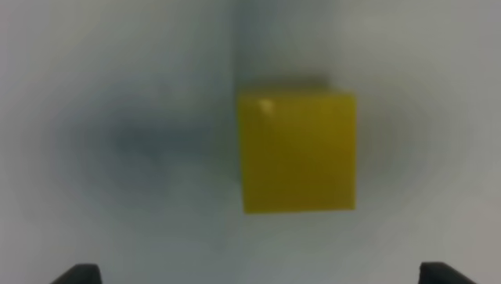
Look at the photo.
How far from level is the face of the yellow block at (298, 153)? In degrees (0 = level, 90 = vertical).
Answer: 3 degrees.
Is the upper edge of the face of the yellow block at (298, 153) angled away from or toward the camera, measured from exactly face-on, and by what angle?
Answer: Toward the camera by 12 degrees.
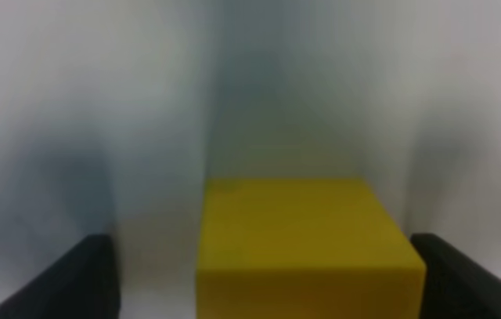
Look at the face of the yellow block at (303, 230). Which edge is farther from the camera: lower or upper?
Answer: The upper edge.
